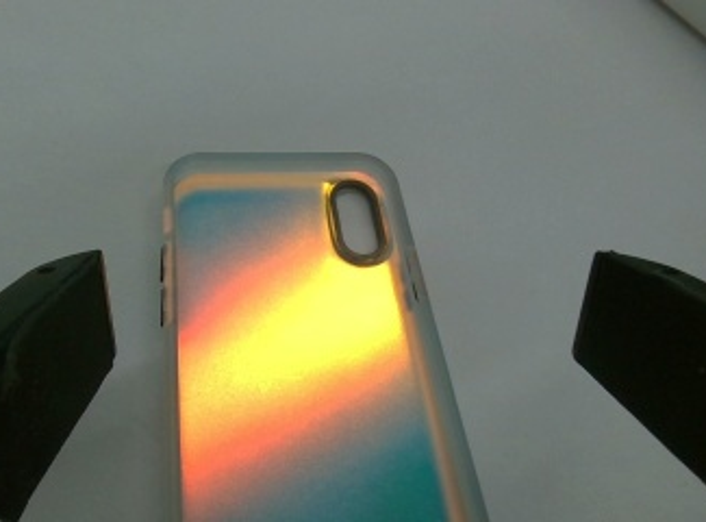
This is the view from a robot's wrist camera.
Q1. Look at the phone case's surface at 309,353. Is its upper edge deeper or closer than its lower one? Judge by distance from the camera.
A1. deeper

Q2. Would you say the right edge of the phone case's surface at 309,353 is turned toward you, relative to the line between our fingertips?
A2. no

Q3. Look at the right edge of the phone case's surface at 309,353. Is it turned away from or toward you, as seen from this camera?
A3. away

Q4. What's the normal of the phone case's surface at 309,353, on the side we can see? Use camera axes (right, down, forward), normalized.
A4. (0.27, -0.48, -0.84)

